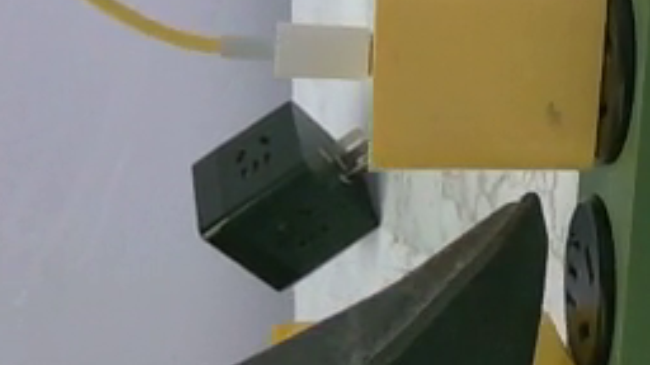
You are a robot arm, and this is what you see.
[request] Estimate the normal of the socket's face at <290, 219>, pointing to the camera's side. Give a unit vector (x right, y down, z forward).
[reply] x=0.22, y=0.56, z=-0.80
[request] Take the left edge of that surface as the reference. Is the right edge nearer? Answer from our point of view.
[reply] No
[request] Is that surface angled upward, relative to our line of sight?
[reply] No
